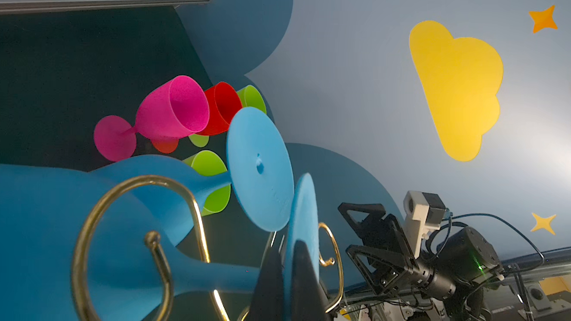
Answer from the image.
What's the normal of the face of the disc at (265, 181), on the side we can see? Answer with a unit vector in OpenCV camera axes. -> (0.84, -0.30, -0.46)
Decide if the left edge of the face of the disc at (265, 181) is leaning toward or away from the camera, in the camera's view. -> Toward the camera.
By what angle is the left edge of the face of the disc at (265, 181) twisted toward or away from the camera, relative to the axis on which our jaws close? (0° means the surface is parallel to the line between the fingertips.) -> 56 degrees toward the camera.
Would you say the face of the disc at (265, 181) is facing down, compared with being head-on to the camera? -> No.
